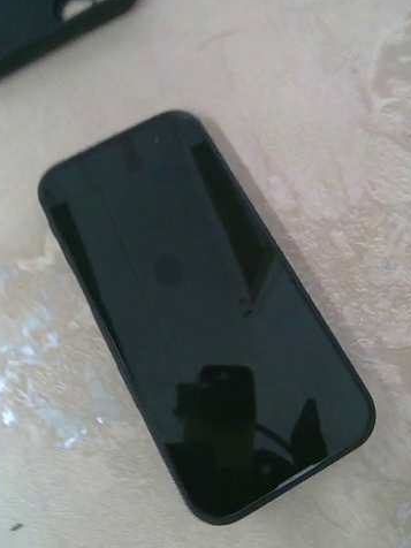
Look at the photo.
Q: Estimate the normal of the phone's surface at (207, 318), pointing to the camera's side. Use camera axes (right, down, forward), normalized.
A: x=-0.03, y=-0.23, z=-0.97
